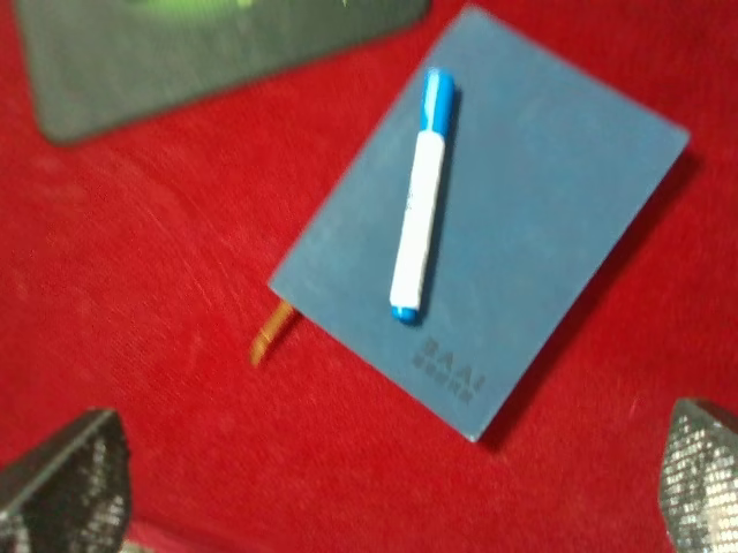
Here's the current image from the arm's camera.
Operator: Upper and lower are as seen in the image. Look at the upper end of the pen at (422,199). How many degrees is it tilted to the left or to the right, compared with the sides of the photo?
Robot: right by 11 degrees
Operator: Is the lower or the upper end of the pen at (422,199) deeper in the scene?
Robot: upper
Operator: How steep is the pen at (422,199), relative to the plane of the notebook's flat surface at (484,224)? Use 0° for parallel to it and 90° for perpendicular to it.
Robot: 0 degrees
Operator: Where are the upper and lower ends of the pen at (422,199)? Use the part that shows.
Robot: (447,69) and (399,321)
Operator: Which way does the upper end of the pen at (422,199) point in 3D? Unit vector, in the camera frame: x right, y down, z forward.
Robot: [0.19, -0.97, 0.13]
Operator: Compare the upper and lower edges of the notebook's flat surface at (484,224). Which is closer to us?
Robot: lower
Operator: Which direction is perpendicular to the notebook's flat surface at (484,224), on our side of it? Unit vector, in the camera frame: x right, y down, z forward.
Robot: [-0.16, -0.16, -0.98]
